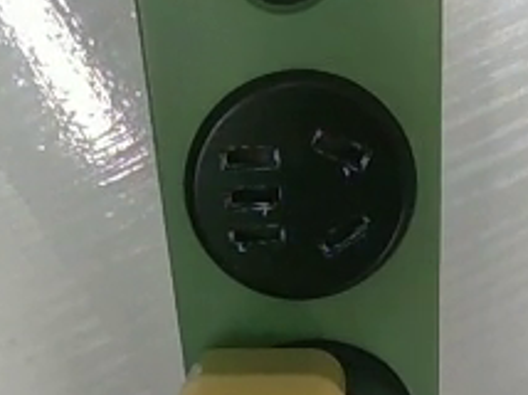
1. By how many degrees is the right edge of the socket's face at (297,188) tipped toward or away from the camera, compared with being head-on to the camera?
0°.
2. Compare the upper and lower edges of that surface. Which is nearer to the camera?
The upper edge.
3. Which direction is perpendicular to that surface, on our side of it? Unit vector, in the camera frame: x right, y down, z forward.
(-0.04, 0.28, -0.96)
